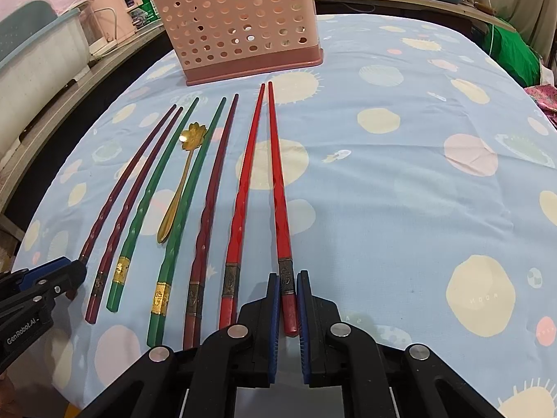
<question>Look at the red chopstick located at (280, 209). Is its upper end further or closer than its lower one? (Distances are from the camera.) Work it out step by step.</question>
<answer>Ends: upper (269, 81); lower (292, 336)
Axis, lower to upper (right, down, forward): x=-0.07, y=-0.80, z=0.59
Result: further</answer>
